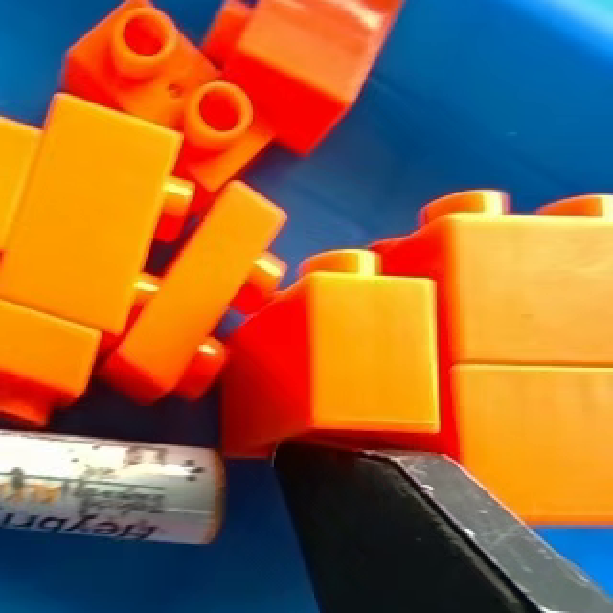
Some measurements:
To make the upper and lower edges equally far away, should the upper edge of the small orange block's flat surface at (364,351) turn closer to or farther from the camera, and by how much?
turn it 15 degrees closer to the camera
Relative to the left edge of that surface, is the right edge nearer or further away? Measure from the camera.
further away
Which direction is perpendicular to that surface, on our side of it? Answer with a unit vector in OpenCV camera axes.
[0.39, -0.29, -0.88]
